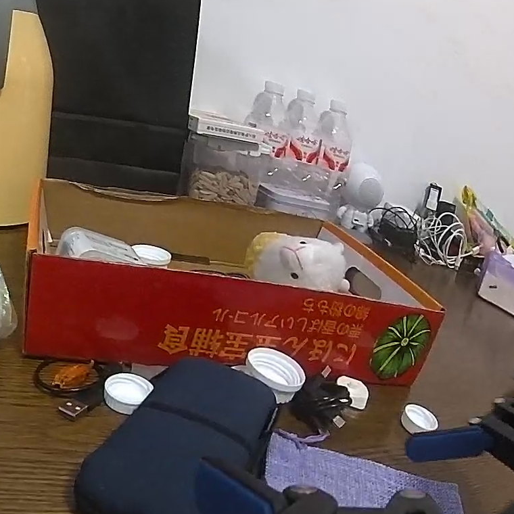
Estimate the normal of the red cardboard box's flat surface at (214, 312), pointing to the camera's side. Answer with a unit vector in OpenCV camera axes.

x=0.35, y=0.40, z=-0.85

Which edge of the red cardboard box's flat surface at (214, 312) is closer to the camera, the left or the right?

Left.

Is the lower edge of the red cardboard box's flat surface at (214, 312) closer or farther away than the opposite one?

Farther away.

